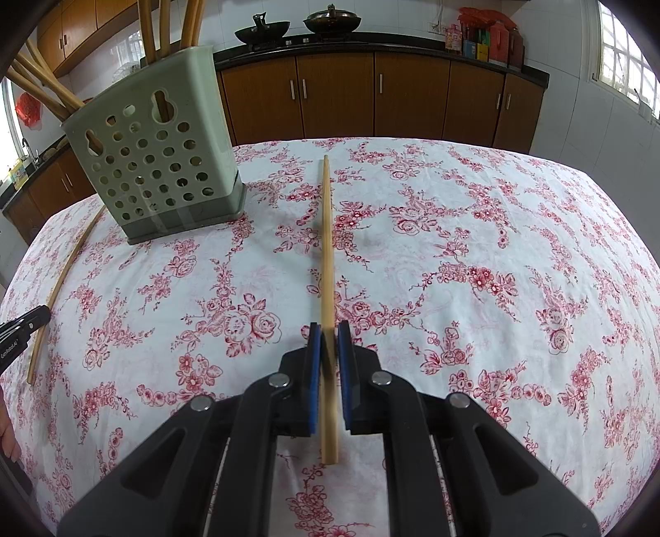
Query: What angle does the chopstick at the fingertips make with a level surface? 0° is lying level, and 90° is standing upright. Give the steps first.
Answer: Ends: lower (330, 464); upper (326, 155)
Axis, upper to lower (right, down, forward): [0.01, 0.77, -0.64]
Up: [-0.05, -0.64, -0.77]
Result: 0 deg
